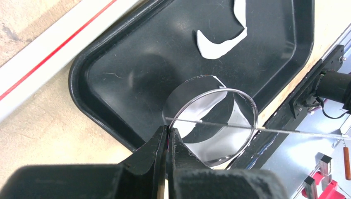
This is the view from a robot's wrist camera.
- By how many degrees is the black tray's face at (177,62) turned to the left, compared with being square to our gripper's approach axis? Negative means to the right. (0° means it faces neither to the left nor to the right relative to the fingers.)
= -33
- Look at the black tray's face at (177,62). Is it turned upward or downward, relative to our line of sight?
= down
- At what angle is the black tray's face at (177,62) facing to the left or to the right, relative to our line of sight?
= right by 32 degrees
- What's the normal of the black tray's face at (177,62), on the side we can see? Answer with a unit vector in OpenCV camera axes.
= [0.50, 0.36, -0.79]
